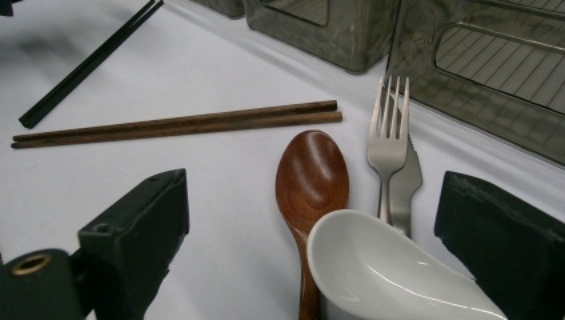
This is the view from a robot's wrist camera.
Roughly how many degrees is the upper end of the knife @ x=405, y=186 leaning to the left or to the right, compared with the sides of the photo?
13 degrees to the right
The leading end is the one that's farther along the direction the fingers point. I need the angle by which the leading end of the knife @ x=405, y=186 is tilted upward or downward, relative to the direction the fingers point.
34 degrees upward
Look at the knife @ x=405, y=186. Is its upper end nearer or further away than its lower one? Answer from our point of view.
further away
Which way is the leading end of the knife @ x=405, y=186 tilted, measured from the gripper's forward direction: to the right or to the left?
to the right
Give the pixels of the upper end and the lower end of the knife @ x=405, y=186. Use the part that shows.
x=416, y=138 and x=395, y=233
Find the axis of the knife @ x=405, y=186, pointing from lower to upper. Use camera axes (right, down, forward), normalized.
[0.41, -0.70, 0.58]
